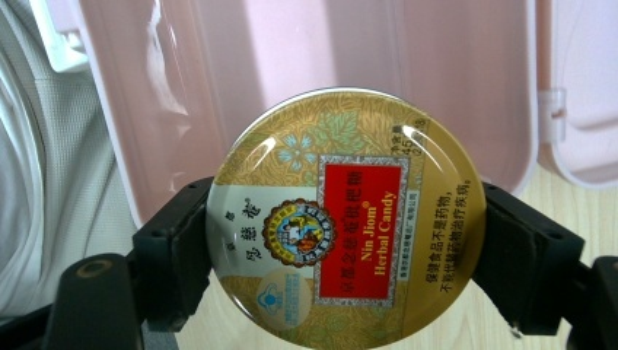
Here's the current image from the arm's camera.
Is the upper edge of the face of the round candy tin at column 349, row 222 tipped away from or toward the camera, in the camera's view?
Toward the camera.

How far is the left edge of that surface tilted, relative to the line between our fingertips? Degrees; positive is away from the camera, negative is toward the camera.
0

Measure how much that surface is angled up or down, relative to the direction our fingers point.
Up by 5 degrees.

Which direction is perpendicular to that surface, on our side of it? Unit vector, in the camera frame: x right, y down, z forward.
(0.01, 0.23, -0.97)

